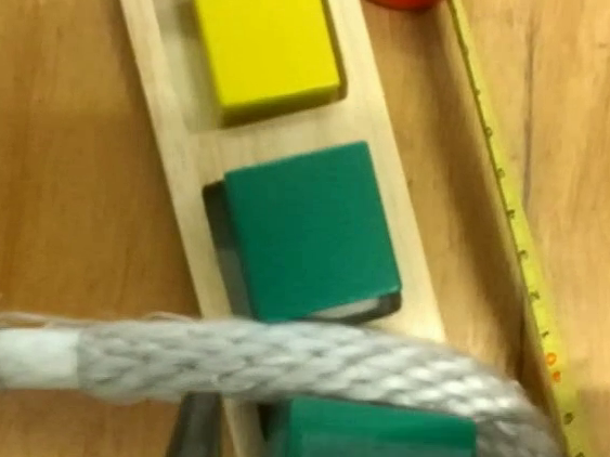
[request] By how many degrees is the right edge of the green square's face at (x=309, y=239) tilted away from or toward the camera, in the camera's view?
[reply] 7 degrees away.
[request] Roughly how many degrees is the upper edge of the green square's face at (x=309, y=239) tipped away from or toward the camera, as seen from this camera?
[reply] 5 degrees away.
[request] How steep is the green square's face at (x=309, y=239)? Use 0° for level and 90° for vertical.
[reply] 1 degree.
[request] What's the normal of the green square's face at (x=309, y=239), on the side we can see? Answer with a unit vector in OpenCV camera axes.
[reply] x=0.11, y=-0.10, z=-0.99
